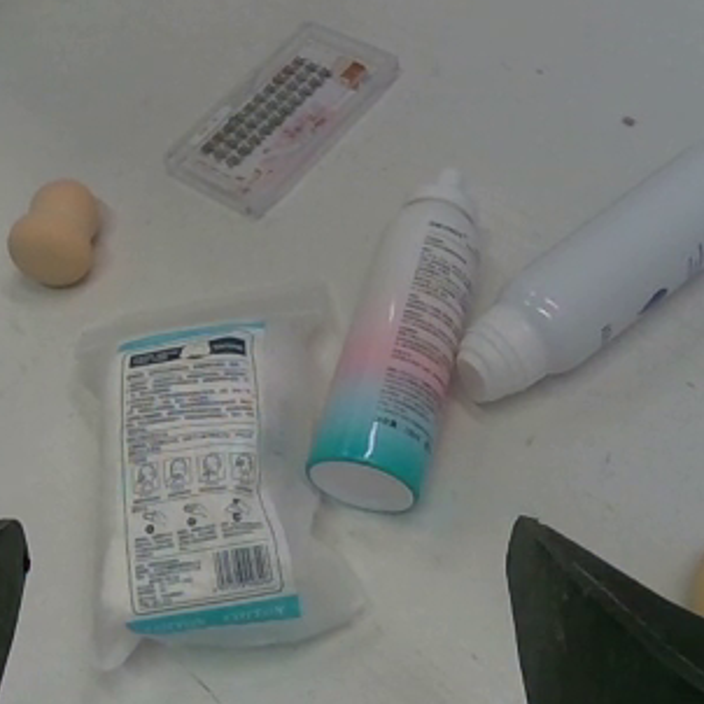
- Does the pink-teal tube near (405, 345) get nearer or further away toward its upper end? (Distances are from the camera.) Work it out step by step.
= Ends: upper (461, 175); lower (352, 507)
Axis, lower to upper (right, down, forward): (0.29, -0.82, 0.50)
Result: further away
